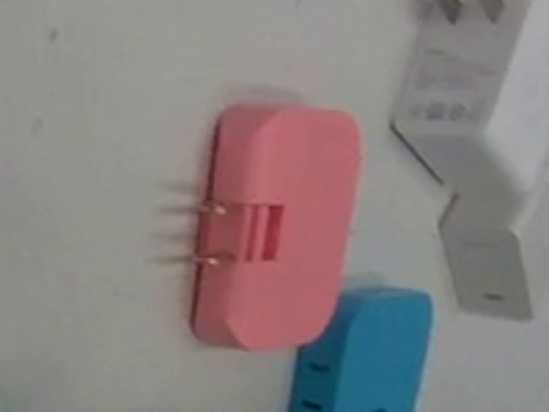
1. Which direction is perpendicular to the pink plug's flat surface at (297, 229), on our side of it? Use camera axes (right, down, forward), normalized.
x=0.84, y=0.12, z=-0.54
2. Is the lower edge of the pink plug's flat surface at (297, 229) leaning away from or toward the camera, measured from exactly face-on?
Away
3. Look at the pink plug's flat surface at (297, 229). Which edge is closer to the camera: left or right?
Left
